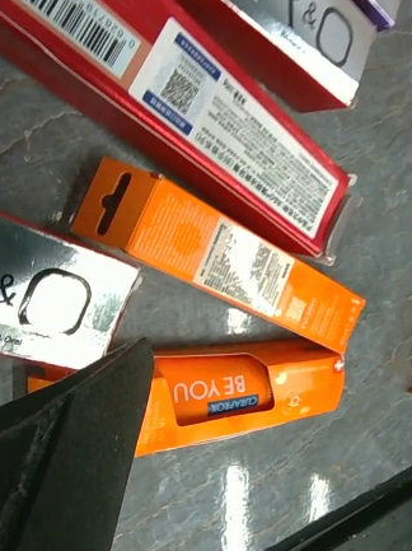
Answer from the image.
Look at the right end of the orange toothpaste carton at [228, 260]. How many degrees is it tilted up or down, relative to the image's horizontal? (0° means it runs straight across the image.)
28 degrees down
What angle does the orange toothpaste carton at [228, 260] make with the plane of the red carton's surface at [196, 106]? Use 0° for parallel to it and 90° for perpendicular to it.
2 degrees
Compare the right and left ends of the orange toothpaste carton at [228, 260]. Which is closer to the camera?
left
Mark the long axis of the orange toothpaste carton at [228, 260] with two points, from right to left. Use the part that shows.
[356, 329] and [89, 185]
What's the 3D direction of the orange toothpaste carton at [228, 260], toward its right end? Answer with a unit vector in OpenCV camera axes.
x=0.76, y=0.38, z=0.53
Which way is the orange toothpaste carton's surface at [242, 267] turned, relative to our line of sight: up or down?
down
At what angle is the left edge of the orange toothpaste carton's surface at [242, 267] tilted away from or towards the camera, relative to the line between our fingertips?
42 degrees towards
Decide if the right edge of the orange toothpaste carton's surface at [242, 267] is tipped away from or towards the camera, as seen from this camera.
away
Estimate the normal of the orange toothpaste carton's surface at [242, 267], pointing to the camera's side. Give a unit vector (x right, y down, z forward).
x=0.52, y=0.15, z=-0.84
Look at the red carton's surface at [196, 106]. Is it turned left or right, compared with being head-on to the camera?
right
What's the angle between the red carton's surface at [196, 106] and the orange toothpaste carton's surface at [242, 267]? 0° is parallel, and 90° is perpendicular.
2 degrees
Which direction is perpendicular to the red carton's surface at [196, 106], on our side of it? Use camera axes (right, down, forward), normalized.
x=0.53, y=0.18, z=-0.83
